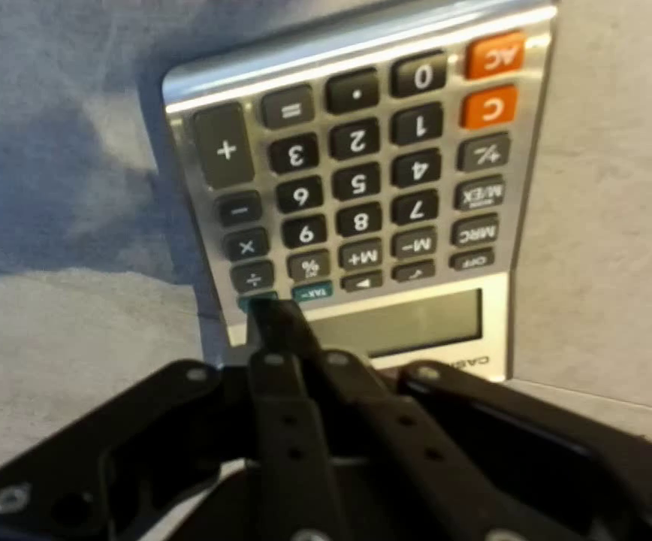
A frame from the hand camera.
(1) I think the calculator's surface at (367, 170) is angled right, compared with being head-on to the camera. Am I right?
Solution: yes
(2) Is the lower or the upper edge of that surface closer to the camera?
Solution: upper
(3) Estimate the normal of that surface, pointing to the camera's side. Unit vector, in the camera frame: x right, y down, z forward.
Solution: [0.24, 0.62, -0.75]
